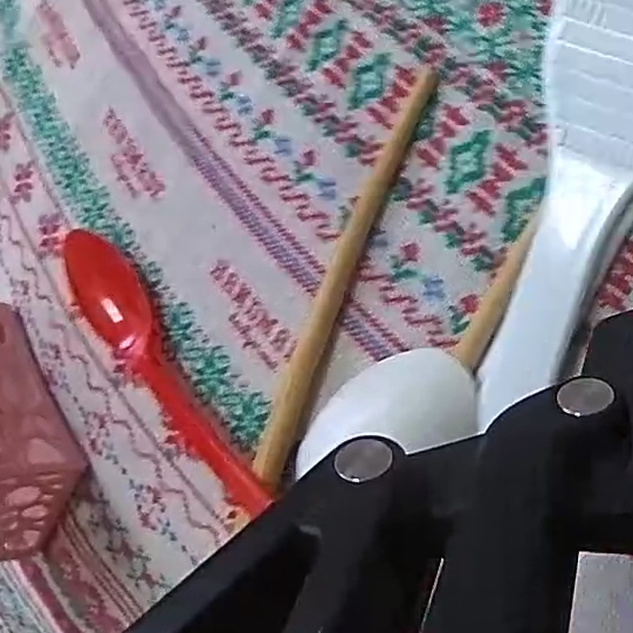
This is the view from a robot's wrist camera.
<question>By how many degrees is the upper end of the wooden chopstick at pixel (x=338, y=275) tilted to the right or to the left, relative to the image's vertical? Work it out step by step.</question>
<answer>Ends: upper (x=433, y=70); lower (x=263, y=485)
Result: 22° to the right</answer>
